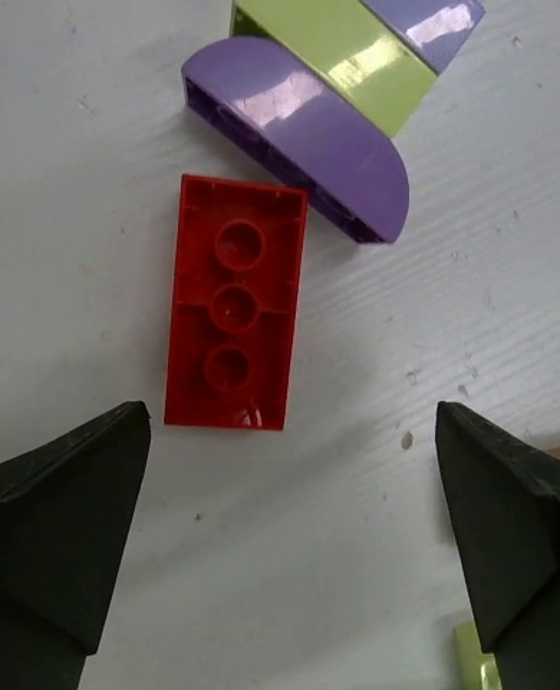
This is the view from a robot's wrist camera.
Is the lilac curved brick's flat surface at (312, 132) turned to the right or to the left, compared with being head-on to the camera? to the right
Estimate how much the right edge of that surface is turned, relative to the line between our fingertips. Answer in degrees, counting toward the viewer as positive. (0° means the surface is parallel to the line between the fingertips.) -10
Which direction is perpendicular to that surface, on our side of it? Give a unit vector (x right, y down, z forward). x=0.12, y=0.18, z=-0.98
